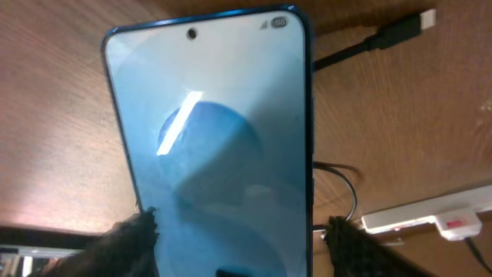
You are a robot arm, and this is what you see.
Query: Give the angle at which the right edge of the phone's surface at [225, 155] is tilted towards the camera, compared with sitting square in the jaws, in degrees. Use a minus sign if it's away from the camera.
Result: 5
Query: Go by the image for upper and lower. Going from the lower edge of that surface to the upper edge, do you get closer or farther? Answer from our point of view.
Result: closer
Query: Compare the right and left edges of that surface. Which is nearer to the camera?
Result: right
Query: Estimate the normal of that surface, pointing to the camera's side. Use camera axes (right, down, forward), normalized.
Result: [-0.09, 0.38, -0.92]
